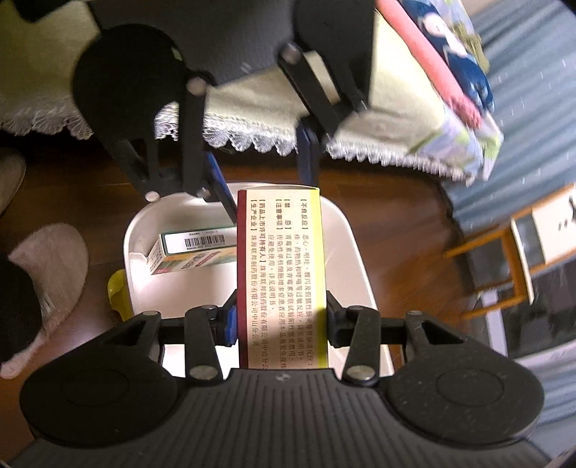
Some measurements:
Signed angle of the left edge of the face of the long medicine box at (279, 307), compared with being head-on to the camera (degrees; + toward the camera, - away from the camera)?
4

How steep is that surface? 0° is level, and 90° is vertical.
30°

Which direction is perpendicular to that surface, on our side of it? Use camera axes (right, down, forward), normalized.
[0.10, -0.33, -0.94]

